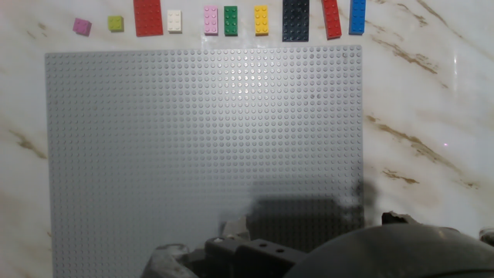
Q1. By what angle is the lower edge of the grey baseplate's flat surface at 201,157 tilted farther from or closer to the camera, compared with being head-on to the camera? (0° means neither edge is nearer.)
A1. 4° farther

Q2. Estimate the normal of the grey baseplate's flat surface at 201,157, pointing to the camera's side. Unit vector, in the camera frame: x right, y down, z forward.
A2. (-0.02, 0.02, -1.00)

